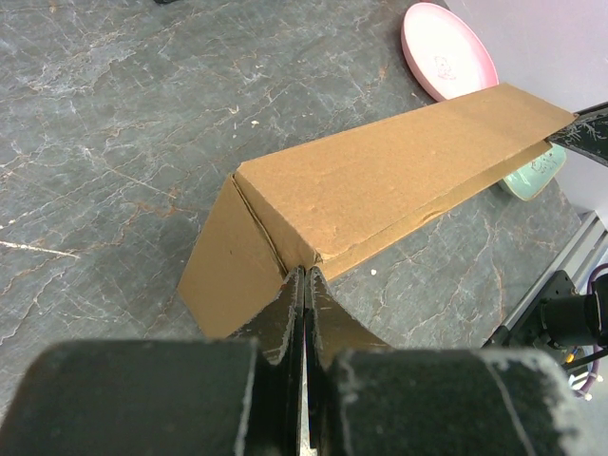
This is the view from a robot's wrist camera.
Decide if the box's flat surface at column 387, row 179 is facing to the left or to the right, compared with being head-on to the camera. right
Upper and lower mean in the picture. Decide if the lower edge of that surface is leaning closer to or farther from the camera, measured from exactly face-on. closer
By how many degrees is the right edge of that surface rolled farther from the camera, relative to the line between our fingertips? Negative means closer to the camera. 11
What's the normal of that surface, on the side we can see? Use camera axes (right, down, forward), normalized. x=0.17, y=-0.66, z=-0.73
